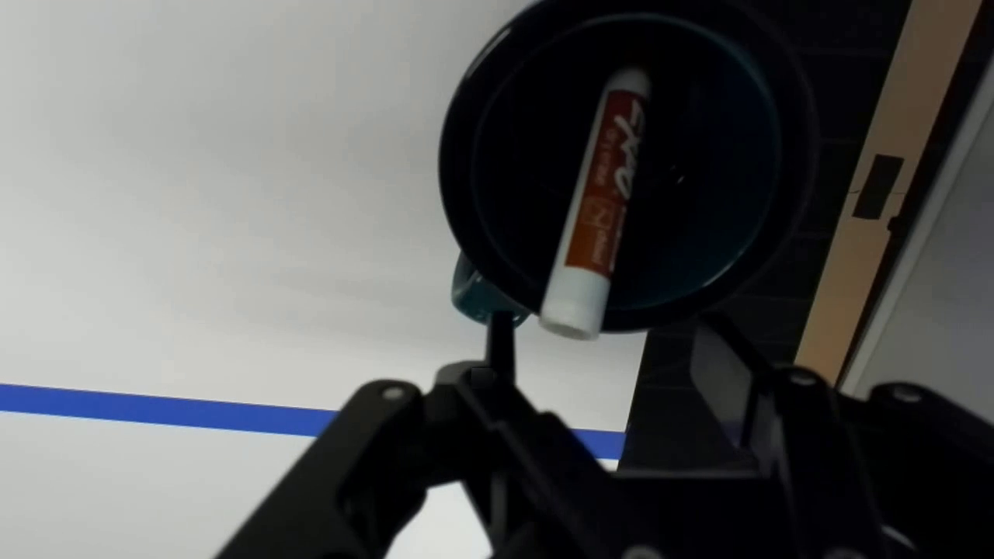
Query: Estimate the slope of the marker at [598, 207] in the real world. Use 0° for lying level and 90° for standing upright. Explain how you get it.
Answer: Ends: lower [564, 336]; upper [635, 66]
Axis, upper to lower (right, down, forward): x=-0.28, y=0.93, z=-0.25
Up: x=-0.05, y=0.51, z=-0.86
Result: 44 degrees
